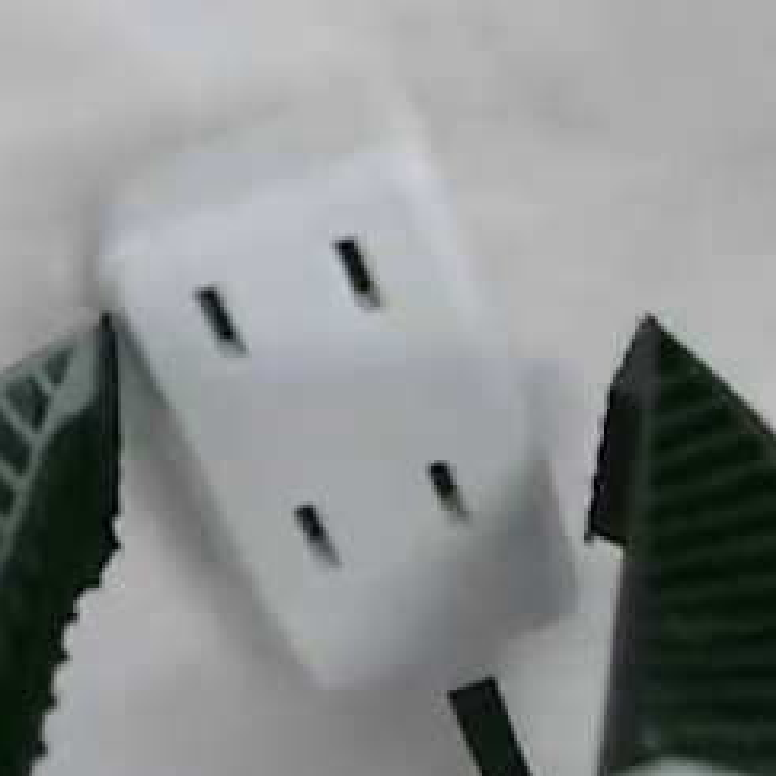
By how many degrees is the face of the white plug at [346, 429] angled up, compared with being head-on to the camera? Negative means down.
-31
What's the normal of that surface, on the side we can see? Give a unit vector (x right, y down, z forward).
x=0.13, y=0.49, z=-0.86
